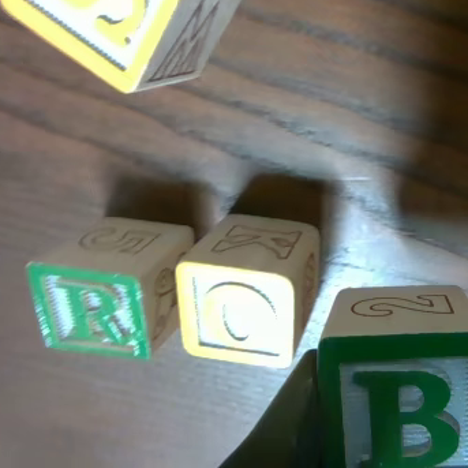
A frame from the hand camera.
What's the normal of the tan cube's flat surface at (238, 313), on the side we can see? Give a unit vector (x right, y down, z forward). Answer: [-0.37, 0.41, -0.83]
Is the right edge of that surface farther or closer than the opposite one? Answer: closer
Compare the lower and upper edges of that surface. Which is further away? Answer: lower
